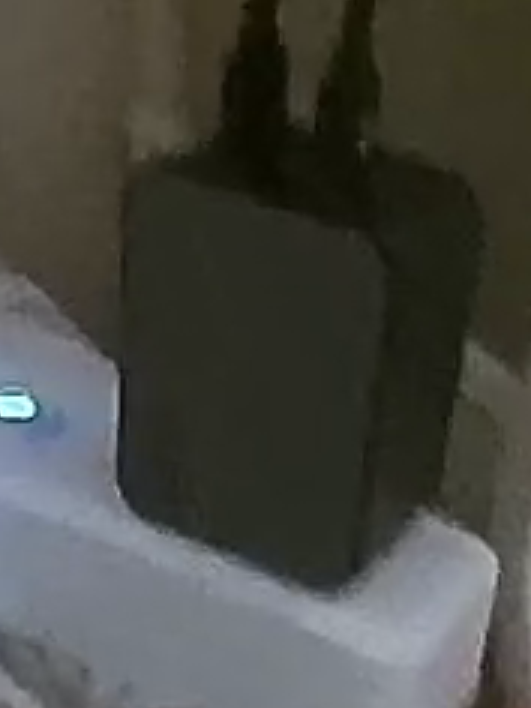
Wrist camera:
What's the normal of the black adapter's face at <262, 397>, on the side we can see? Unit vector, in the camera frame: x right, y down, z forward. (-0.39, 0.40, -0.83)
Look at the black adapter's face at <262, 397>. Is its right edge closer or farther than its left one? closer
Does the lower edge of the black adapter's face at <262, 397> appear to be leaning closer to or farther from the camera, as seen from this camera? farther from the camera
